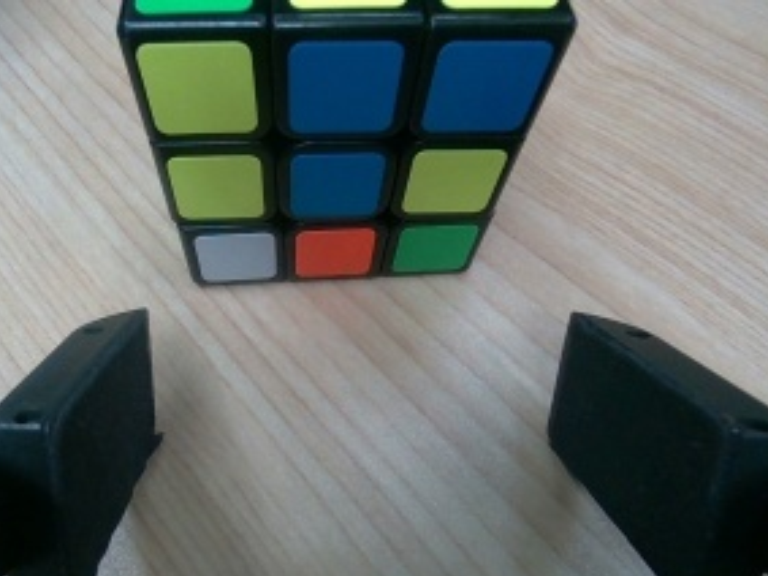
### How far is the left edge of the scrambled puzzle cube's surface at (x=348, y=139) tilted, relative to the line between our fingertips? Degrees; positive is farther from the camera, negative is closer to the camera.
-2

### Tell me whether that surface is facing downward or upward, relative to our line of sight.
Downward

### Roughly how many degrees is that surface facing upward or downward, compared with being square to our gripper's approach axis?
43° downward

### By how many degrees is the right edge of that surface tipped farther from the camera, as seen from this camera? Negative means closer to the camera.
7

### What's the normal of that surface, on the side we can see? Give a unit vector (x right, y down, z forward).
(0.11, 0.83, -0.55)

